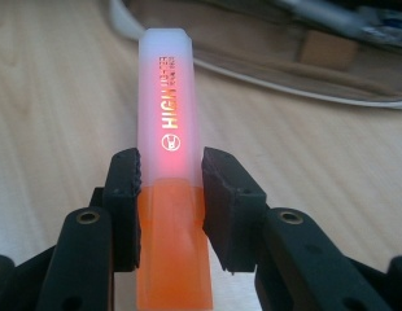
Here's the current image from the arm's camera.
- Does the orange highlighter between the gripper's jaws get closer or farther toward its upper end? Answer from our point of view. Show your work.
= Ends: upper <165, 28>; lower <174, 309>
Axis, lower to upper (right, down, forward): x=-0.08, y=-0.88, z=0.46
Result: Farther
